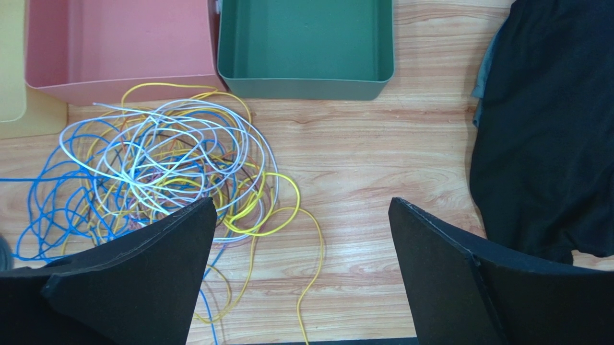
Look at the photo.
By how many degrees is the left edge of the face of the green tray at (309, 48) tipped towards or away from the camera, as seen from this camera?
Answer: 1 deg towards
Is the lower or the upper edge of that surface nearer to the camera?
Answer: Lower
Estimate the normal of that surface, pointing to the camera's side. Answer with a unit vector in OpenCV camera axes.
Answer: [0.01, -0.12, -0.99]
